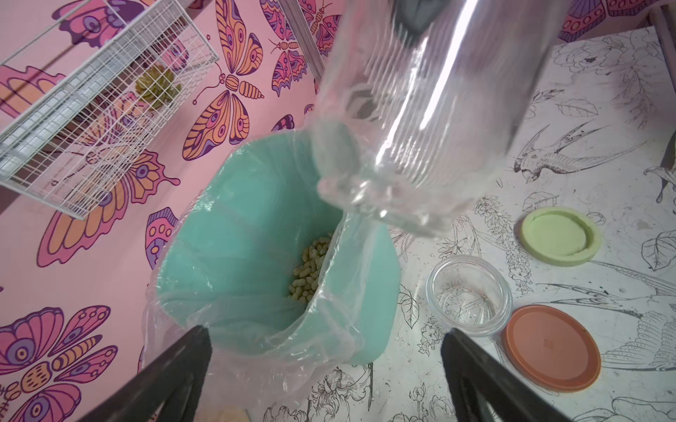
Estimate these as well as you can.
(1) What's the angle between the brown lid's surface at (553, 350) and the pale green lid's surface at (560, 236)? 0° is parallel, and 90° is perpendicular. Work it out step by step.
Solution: Normal (right, down, forward): (-0.41, -0.52, -0.75)
Other normal: (-0.40, -0.54, -0.74)
Result: 1°.
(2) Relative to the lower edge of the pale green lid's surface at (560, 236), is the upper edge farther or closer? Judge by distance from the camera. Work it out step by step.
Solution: Normal (right, down, forward): (-0.40, -0.54, -0.74)
Result: Farther.
